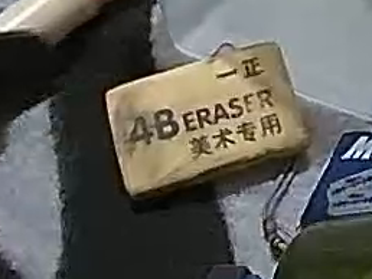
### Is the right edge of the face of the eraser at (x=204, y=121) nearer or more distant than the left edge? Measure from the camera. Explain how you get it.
Normal (right, down, forward): (-0.20, -0.29, -0.93)
Result: Nearer

